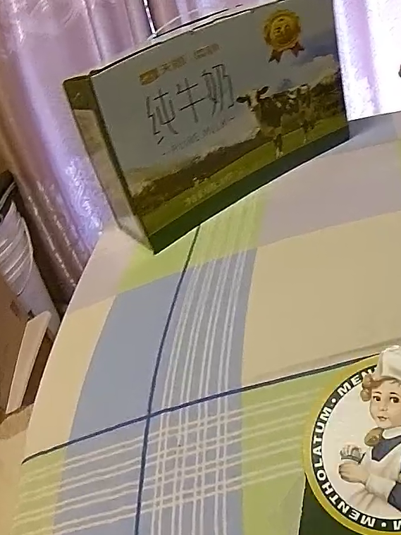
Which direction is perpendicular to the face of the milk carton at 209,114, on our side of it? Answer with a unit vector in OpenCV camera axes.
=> (0.48, 0.29, -0.83)
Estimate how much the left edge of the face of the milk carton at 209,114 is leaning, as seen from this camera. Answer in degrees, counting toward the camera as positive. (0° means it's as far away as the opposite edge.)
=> 28
